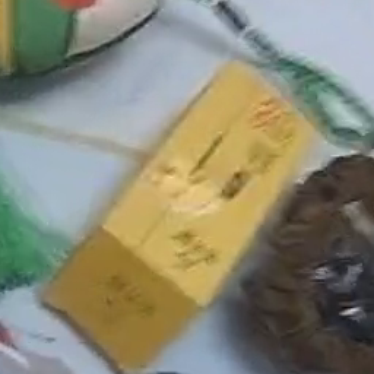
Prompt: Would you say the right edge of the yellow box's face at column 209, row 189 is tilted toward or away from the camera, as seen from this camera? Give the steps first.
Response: Normal (right, down, forward): x=0.46, y=-0.47, z=-0.75
Result: Away.

